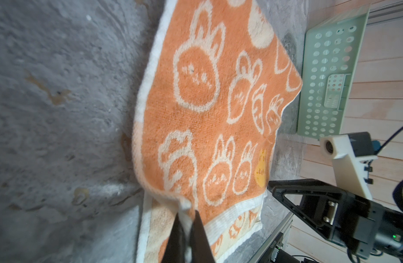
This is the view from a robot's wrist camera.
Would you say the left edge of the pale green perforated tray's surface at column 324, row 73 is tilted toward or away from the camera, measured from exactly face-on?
Away from the camera.

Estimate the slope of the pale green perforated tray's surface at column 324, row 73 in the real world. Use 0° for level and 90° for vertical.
83 degrees.

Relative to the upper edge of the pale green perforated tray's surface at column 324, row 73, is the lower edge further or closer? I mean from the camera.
Further.

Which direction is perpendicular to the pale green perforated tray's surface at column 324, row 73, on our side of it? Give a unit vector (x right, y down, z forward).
(-0.72, 0.45, -0.53)

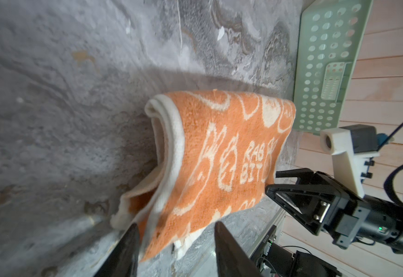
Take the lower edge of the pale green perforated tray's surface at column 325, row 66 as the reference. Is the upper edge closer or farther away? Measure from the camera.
Closer.

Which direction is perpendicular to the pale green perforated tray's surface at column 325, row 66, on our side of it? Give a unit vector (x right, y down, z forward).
(-0.68, 0.55, -0.49)

